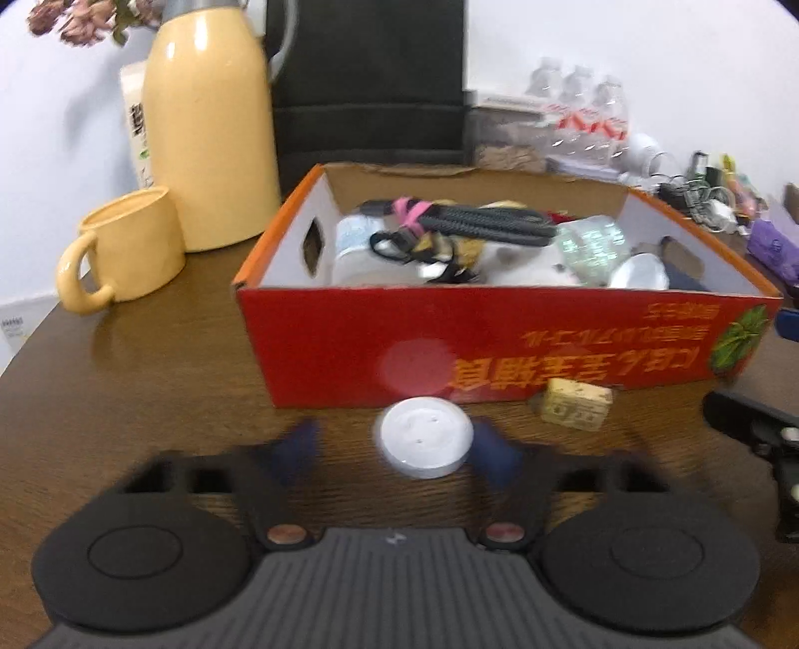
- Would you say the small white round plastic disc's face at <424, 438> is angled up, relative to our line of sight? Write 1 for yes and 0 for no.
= 1
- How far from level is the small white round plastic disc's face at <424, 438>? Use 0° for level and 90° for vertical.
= 9 deg.
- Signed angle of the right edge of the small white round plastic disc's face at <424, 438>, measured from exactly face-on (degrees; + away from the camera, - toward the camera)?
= -1
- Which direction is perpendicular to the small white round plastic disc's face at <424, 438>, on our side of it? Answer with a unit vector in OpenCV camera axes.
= x=-0.07, y=-0.72, z=-0.69
